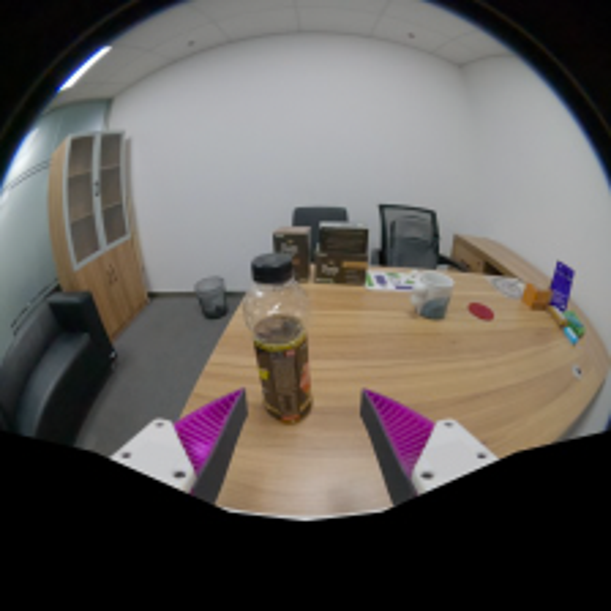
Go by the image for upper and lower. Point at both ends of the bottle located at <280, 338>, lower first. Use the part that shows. <291, 422> and <273, 254>
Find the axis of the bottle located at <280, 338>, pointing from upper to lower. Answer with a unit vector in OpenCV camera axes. (0.03, 0.88, 0.47)
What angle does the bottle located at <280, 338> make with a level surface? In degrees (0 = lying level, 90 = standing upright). 87 deg
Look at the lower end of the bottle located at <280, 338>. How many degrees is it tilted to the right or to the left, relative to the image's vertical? 6 deg right
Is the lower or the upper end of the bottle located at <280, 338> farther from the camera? Lower
